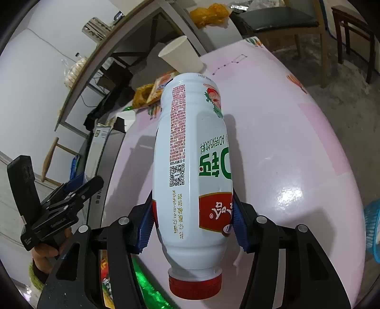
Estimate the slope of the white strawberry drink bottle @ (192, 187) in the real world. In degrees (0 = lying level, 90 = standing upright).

12 deg

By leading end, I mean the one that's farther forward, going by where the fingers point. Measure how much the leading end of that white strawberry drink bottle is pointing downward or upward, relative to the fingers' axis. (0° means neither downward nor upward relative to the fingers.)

60 deg up

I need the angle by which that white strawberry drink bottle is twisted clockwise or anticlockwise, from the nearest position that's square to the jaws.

2 deg anticlockwise

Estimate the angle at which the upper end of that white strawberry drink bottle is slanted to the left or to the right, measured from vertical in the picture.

2 deg left

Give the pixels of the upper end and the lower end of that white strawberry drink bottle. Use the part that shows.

(189, 72) and (196, 300)

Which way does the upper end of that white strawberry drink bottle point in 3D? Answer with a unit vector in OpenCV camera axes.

(-0.02, -0.96, 0.28)

